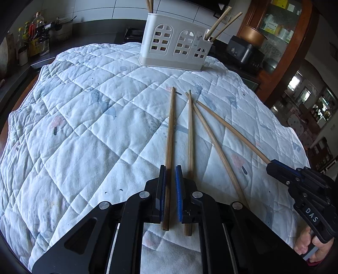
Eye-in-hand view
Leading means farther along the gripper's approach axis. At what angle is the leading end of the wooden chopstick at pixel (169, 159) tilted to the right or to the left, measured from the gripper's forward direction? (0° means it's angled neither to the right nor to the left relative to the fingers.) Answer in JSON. {"direction": "right", "degrees": 3}
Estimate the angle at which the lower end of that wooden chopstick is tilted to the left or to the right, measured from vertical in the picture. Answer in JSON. {"direction": "left", "degrees": 3}
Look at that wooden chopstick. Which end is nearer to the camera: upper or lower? lower
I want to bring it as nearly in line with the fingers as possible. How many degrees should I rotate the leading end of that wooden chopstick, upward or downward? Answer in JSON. {"turn": "down", "degrees": 36}
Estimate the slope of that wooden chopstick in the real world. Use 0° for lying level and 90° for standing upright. 1 degree
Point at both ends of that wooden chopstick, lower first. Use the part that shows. (165, 230) and (172, 86)
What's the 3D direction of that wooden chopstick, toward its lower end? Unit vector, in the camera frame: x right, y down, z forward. [-0.05, 0.79, -0.62]
